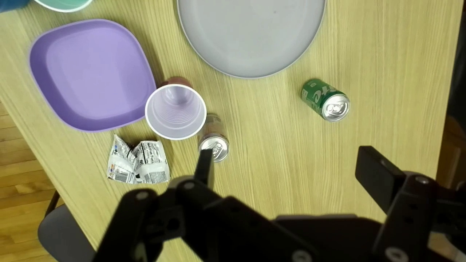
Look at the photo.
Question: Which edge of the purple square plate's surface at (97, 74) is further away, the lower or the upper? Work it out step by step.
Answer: Normal (right, down, forward): x=0.17, y=0.42, z=-0.89
Result: the lower edge

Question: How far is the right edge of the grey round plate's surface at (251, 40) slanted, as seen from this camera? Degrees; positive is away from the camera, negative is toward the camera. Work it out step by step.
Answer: Normal (right, down, forward): x=0.16, y=0.40, z=-0.90
Result: 13

